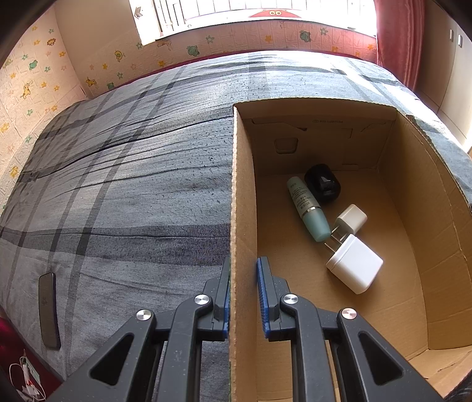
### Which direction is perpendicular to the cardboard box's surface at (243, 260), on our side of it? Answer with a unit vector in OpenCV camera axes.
[0.93, -0.20, -0.30]

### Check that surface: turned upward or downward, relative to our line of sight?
up

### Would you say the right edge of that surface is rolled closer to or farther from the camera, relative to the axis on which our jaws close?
farther

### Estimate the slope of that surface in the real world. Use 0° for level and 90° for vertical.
77 degrees

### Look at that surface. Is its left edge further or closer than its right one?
closer

